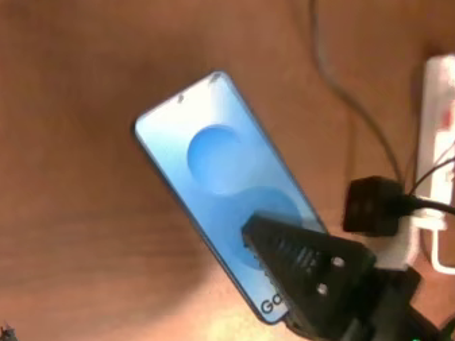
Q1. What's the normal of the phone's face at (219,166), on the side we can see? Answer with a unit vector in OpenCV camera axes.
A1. [0.26, -0.15, -0.96]

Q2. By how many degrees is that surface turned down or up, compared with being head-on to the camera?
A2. 9 degrees up.

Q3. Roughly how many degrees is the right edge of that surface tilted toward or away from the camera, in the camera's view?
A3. 14 degrees away.

